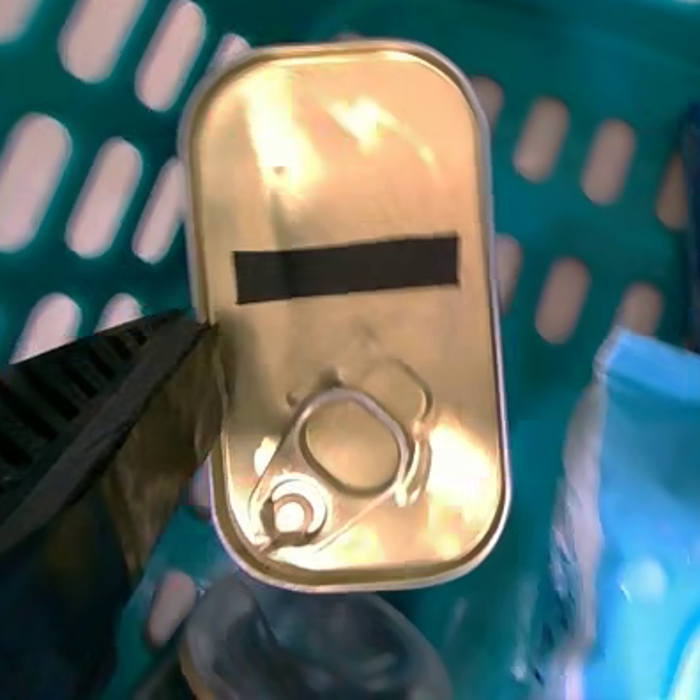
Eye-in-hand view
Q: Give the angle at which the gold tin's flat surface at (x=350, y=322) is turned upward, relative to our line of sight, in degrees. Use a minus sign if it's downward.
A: -6
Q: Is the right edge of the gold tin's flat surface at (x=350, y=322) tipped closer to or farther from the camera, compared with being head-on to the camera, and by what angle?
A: 10 degrees closer
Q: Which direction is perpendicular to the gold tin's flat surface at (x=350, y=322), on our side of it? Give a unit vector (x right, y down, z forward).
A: x=-0.18, y=0.15, z=-0.97
